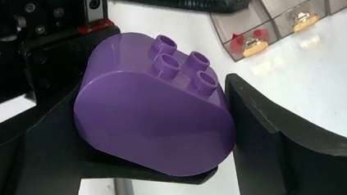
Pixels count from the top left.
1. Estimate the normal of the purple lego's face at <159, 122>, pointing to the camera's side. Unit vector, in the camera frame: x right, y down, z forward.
(0.07, 0.45, -0.89)
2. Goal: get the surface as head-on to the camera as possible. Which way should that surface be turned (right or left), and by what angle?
Turn it 2° left
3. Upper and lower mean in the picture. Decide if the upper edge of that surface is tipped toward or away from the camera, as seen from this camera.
Toward
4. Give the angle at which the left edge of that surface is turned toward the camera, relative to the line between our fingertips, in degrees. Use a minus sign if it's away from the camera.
4
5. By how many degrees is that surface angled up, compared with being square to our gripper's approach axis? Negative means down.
33
